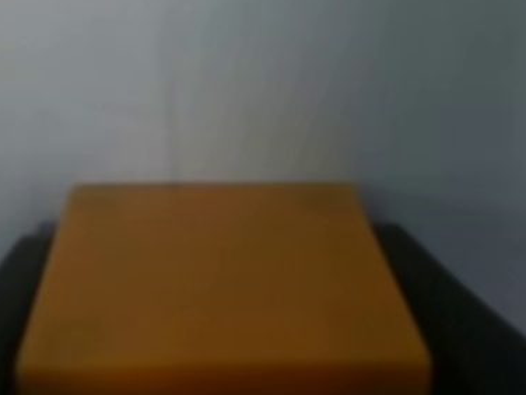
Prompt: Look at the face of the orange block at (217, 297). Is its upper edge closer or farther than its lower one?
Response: Farther.

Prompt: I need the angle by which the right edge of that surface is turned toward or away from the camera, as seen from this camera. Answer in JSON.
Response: {"direction": "away", "degrees": 3}

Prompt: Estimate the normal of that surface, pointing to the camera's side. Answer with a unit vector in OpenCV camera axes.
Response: x=0.06, y=-0.81, z=-0.58

